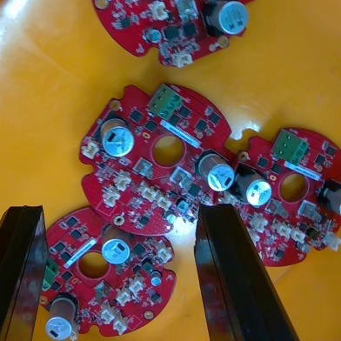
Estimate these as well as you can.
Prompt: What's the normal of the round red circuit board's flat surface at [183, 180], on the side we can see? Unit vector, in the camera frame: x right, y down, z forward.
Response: (0.26, 0.41, -0.87)

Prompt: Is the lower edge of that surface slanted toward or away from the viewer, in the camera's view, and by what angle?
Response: away by 27°

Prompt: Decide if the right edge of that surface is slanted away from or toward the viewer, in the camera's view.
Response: away

